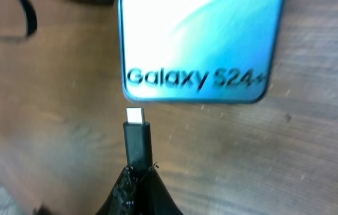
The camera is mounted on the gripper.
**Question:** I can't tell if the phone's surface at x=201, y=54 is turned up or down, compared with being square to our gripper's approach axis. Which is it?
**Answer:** Up

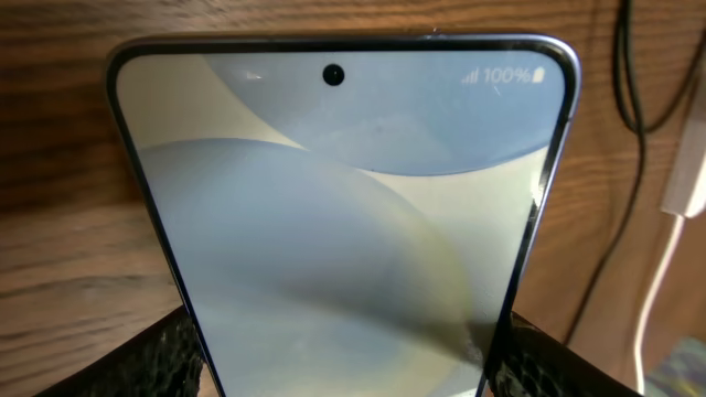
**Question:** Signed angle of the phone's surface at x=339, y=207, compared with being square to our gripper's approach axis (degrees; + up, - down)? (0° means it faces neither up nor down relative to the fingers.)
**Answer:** -1

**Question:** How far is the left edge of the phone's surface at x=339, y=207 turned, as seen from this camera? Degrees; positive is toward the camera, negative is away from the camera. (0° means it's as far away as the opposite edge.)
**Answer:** -2

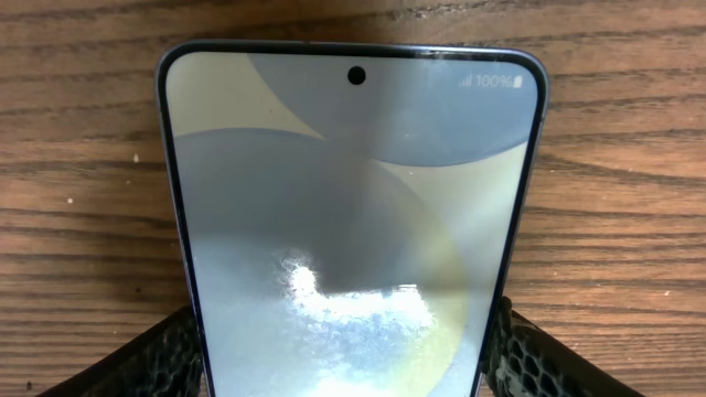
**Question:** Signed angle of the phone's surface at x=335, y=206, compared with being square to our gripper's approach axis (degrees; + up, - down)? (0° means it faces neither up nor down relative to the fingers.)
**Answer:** 5

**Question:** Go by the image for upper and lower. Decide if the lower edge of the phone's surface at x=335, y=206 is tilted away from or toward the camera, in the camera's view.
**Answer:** Away

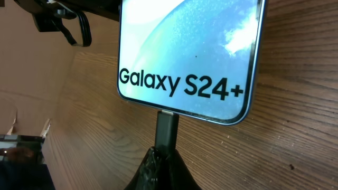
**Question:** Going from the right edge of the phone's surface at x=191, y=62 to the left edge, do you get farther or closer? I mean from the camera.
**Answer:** Farther

